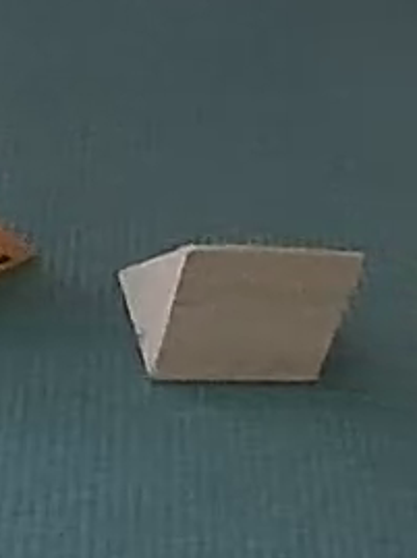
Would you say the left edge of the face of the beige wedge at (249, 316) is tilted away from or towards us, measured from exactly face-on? towards
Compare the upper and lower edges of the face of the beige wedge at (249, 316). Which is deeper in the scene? lower
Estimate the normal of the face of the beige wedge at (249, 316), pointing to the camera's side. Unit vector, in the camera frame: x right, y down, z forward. [0.22, 0.61, -0.76]
